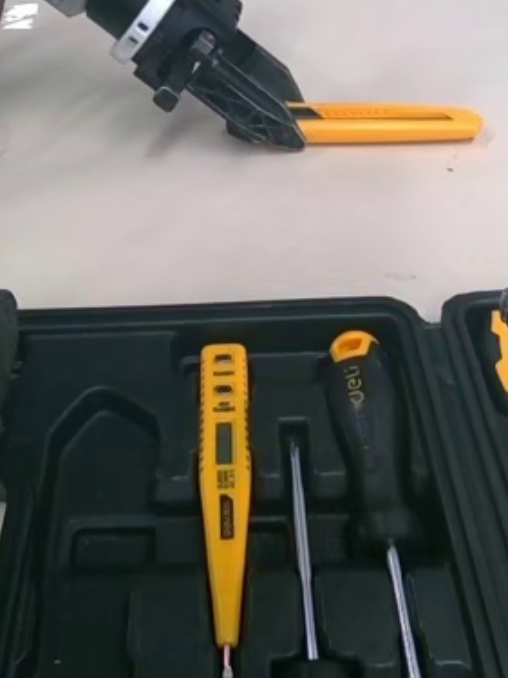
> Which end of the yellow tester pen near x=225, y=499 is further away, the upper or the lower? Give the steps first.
Ends: lower x=227, y=677; upper x=223, y=344
Axis, upper to lower (right, down, forward): (0.04, 0.80, -0.59)
Result: Upper
